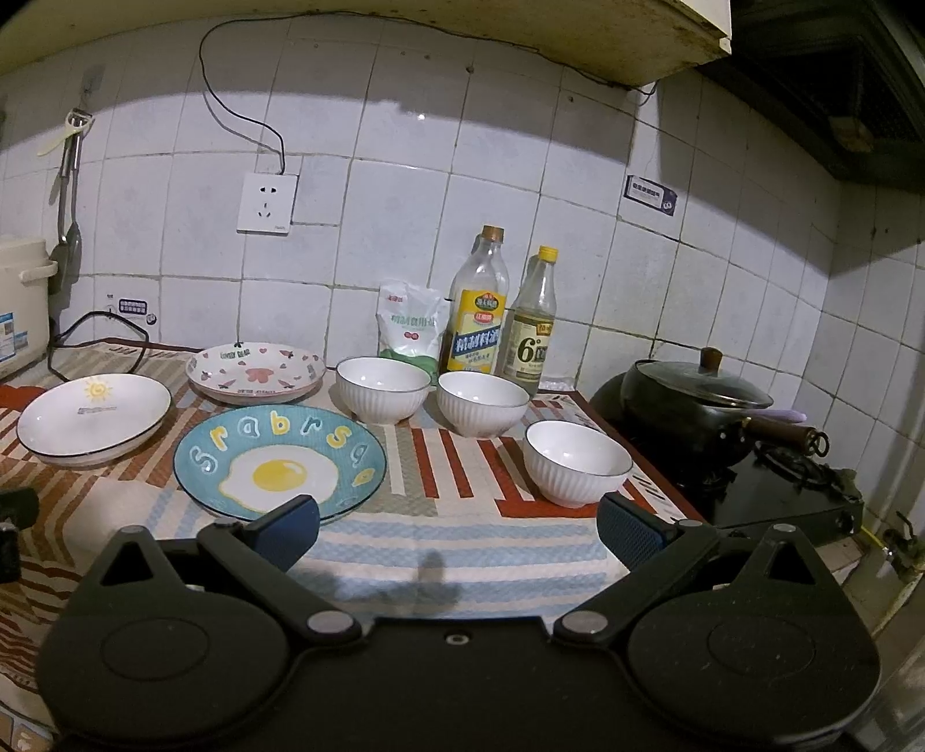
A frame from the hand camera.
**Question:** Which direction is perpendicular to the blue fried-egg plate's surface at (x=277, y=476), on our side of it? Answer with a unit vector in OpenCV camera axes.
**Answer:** x=0.19, y=-0.92, z=-0.34

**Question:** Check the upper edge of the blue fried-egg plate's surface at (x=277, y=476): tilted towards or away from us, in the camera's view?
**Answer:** away

